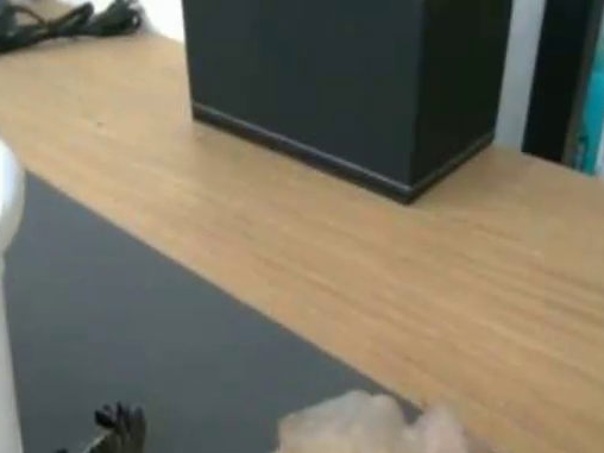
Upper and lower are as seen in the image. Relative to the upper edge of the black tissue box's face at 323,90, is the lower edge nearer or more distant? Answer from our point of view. more distant
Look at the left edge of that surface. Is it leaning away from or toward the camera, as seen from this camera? away
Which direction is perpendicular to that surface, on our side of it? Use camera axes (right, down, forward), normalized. x=-0.65, y=0.26, z=-0.72
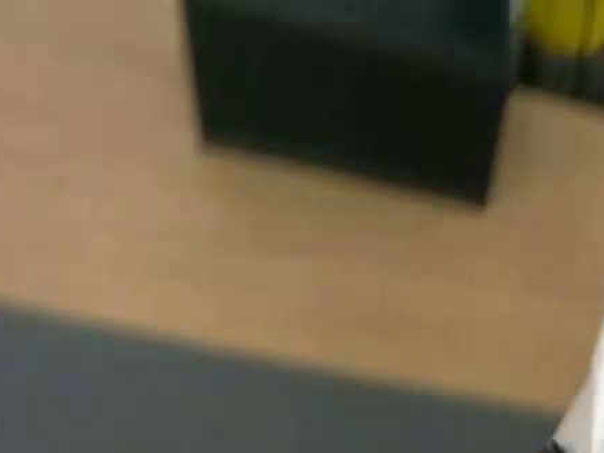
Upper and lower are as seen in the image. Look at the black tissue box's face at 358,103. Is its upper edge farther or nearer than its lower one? nearer
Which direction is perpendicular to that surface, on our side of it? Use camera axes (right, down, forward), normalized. x=-0.20, y=0.70, z=-0.68
